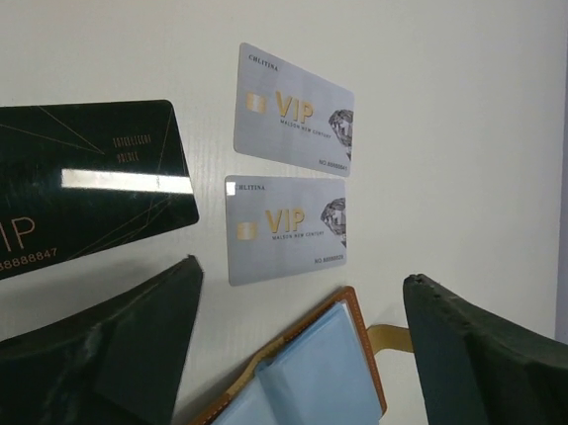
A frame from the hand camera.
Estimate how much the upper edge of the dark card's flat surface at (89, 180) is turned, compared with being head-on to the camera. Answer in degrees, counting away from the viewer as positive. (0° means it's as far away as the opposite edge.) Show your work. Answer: Normal (right, down, forward): x=0.64, y=-0.01, z=-0.77
Result: 4
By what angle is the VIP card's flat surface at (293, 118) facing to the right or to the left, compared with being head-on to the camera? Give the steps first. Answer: Normal (right, down, forward): x=0.64, y=0.00, z=-0.76
Result: To the right by 42 deg.
